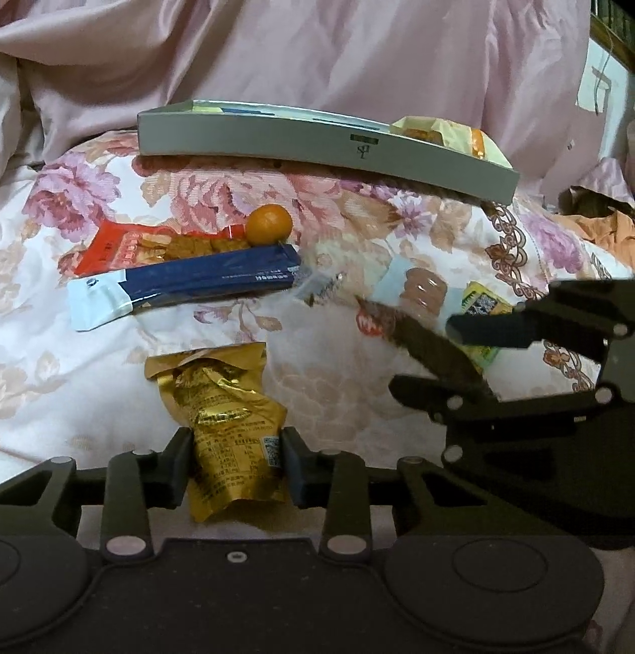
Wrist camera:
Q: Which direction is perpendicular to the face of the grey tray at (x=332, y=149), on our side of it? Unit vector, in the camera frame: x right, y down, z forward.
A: [0.09, 0.69, -0.72]
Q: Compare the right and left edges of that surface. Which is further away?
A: the right edge
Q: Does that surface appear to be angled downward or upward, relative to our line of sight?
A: downward
